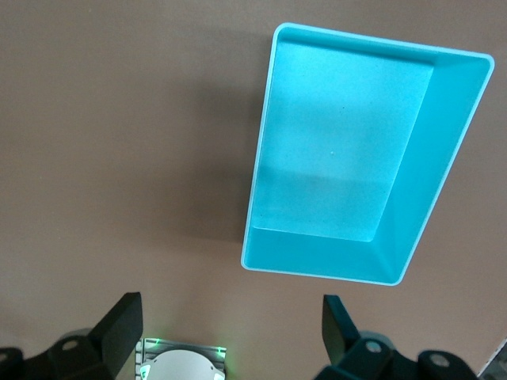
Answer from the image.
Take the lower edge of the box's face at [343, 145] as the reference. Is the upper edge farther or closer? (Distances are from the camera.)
Closer
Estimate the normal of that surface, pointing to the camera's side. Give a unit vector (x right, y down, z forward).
(-0.01, 0.41, -0.91)
